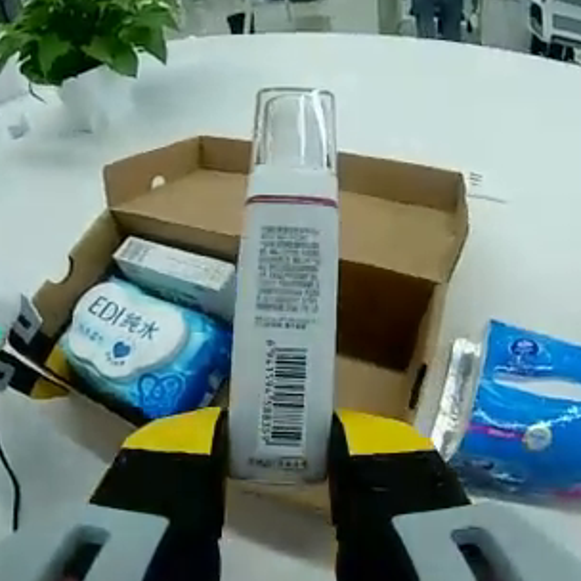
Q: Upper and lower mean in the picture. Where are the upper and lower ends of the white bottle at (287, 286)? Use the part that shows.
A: (295, 87) and (275, 482)
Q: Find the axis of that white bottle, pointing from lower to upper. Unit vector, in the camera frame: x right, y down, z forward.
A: x=0.05, y=-0.99, z=0.13
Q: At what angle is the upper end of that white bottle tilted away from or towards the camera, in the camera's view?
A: Away from the camera by 10 degrees.
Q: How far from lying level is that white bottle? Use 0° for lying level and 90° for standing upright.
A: 31 degrees.
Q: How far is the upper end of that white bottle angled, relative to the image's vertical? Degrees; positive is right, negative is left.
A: 3
